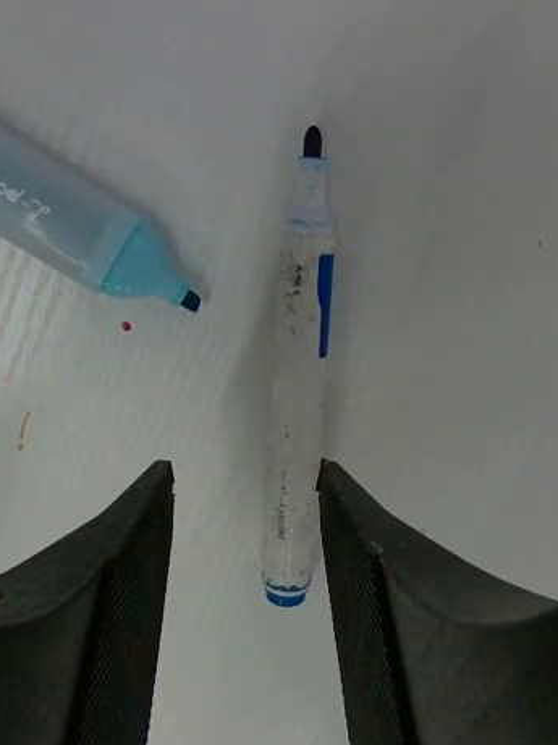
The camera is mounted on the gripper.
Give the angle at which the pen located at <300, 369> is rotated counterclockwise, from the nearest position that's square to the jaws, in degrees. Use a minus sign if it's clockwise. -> -2
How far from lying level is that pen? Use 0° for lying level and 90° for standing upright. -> 0°
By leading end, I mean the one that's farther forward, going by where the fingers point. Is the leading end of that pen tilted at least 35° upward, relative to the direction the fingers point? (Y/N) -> Y
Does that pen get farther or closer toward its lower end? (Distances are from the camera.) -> farther
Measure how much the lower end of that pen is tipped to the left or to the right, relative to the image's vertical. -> to the left by 3°
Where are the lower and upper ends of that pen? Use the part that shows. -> <287, 607> and <314, 126>
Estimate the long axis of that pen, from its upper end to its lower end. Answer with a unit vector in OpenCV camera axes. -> [-0.04, 0.96, 0.29]
